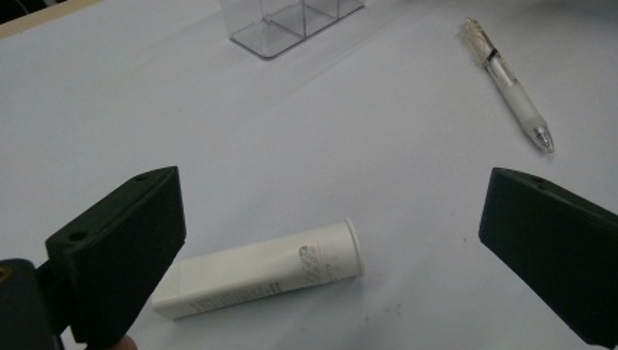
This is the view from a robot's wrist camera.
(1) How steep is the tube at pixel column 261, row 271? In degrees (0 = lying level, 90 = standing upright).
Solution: 4 deg
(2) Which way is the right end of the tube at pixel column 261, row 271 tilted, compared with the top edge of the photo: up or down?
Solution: up
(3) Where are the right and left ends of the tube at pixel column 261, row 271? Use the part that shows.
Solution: column 360, row 246 and column 149, row 298
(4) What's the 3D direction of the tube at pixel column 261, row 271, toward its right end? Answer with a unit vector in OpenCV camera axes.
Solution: [0.97, -0.23, 0.03]
